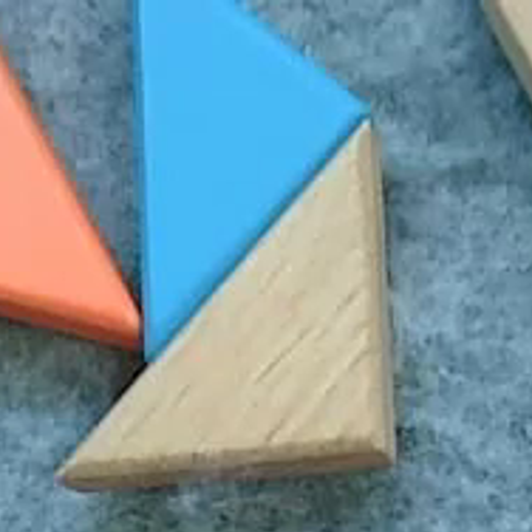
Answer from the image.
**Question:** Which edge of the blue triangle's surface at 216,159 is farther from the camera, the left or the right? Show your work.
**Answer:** Normal (right, down, forward): [-0.22, -0.36, -0.91]
Result: left

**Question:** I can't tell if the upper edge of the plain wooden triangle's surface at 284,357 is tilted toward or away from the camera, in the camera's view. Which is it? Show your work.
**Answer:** Normal (right, down, forward): [-0.24, -0.40, -0.88]
Result: away

